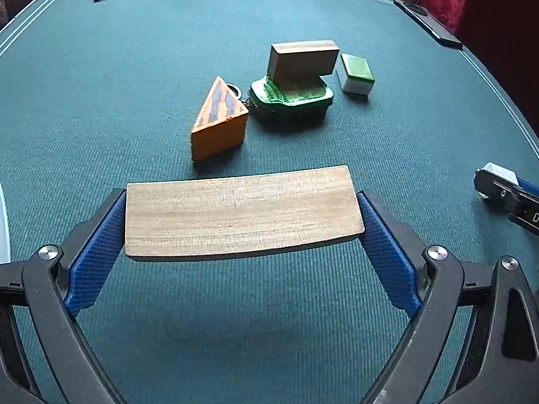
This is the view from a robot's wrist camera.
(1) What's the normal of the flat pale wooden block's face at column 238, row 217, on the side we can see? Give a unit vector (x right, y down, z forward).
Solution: x=0.12, y=-0.34, z=-0.93
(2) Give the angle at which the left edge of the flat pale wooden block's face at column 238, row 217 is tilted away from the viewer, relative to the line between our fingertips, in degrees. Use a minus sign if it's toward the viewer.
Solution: -1
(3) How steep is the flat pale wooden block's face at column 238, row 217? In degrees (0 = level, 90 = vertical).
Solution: 10 degrees
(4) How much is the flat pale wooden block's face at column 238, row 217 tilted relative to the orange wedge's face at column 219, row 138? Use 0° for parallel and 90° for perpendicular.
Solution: 84 degrees
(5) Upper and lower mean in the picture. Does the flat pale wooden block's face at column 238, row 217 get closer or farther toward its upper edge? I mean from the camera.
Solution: Farther
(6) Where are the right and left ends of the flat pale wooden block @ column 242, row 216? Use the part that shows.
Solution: column 360, row 196 and column 122, row 224
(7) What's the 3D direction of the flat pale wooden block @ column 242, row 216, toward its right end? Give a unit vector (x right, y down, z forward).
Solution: x=0.98, y=-0.13, z=0.17
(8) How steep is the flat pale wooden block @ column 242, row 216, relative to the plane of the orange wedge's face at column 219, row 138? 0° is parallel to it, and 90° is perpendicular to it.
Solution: 24 degrees
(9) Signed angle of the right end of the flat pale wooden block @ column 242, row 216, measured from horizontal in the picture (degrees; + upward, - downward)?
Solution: 7
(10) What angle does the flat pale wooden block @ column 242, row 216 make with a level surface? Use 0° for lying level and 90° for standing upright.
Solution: 6 degrees
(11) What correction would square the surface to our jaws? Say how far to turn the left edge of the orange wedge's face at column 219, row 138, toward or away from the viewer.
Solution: Turn it 32 degrees away from the viewer
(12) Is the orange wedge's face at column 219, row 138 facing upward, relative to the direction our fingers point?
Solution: No
